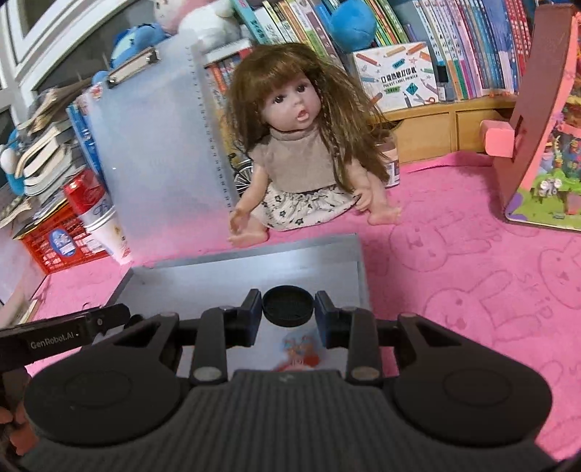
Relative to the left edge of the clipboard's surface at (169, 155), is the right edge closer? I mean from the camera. Yes.
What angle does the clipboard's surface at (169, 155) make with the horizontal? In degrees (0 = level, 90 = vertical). 71°.
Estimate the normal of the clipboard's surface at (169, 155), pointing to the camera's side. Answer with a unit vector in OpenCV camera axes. (-0.14, 0.35, -0.93)
